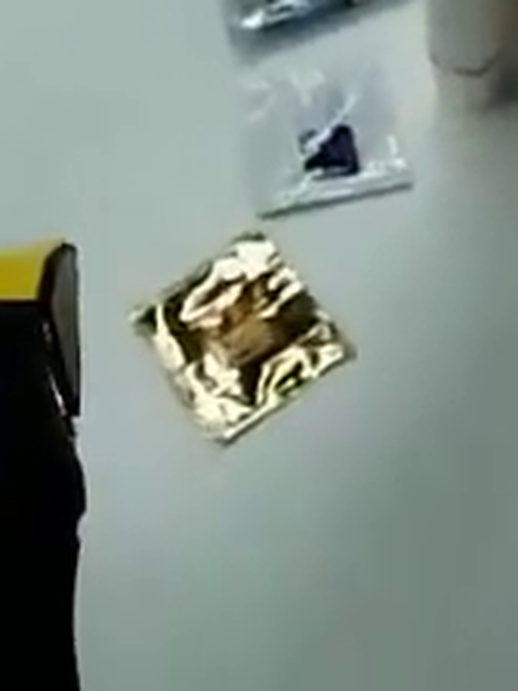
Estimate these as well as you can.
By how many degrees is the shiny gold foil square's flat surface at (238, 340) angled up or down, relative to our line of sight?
up by 13°

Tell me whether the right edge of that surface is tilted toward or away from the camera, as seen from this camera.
toward

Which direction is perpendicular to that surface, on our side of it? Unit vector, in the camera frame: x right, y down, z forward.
x=-0.25, y=-0.20, z=-0.95

